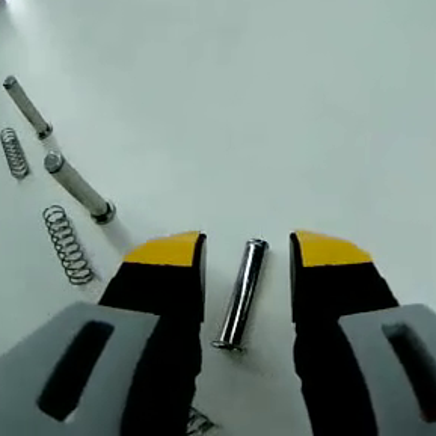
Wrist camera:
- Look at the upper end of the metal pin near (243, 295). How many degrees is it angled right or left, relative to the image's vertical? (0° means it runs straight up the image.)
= Right by 16 degrees.
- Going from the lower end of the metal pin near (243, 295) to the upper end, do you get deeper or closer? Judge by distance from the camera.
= Deeper.
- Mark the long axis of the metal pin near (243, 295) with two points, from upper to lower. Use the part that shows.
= (258, 239) and (226, 350)
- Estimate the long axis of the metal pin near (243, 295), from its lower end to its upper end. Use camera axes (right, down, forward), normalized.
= (0.30, -0.86, 0.41)
